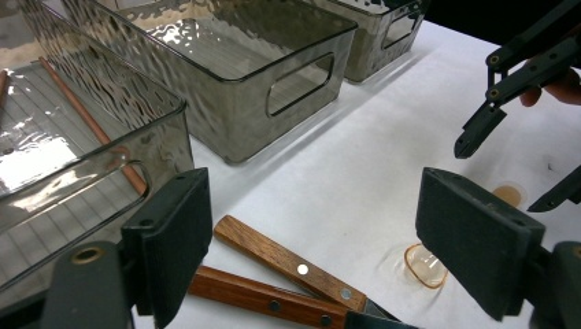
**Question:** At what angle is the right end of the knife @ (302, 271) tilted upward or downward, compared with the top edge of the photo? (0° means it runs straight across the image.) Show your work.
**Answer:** Ends: right (398, 324); left (217, 224)
Result: Down by 29 deg

